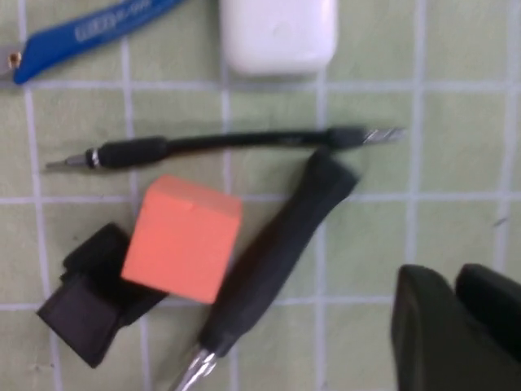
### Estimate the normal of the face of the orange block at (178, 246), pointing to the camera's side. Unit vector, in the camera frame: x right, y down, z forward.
x=0.08, y=0.17, z=-0.98

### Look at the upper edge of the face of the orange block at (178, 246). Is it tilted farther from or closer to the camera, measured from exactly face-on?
Closer

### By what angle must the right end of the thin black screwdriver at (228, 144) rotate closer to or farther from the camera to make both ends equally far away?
Turn it closer to the camera by 2 degrees

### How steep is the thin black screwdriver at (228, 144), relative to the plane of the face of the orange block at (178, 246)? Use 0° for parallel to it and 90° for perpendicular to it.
1 degree

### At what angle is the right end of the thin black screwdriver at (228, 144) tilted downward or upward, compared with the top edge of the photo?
Up by 4 degrees

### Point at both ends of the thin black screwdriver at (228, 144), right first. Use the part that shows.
(404, 130) and (44, 158)

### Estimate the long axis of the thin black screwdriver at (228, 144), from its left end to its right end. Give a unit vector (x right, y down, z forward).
x=0.99, y=-0.09, z=0.08

